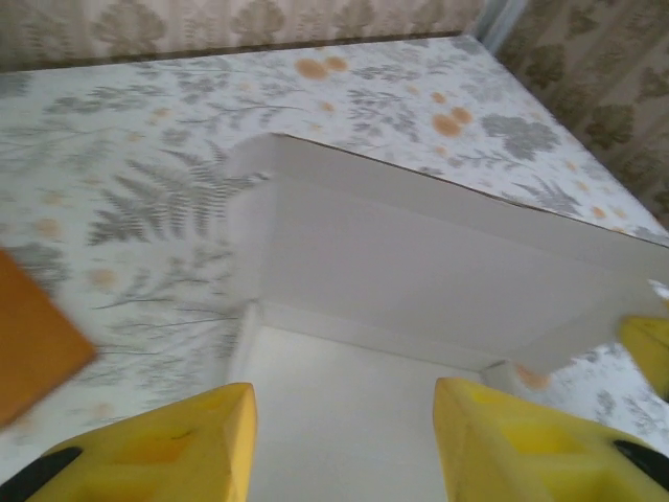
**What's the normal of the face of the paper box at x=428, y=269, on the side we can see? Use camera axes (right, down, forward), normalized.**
(-0.15, 0.81, -0.56)

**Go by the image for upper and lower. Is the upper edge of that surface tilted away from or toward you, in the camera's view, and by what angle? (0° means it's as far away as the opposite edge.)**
57° toward me.

